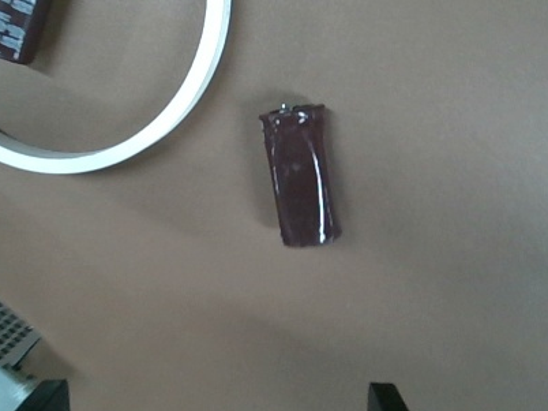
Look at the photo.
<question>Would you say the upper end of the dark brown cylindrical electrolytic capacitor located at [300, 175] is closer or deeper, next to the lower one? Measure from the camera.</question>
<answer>closer</answer>
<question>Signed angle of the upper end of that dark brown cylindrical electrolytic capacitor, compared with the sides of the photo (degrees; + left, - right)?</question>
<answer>7</answer>
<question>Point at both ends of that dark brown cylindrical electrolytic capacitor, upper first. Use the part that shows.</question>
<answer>[291, 104] and [309, 245]</answer>
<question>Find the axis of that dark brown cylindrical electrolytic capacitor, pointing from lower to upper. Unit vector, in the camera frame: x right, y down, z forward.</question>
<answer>[-0.14, -0.96, -0.23]</answer>
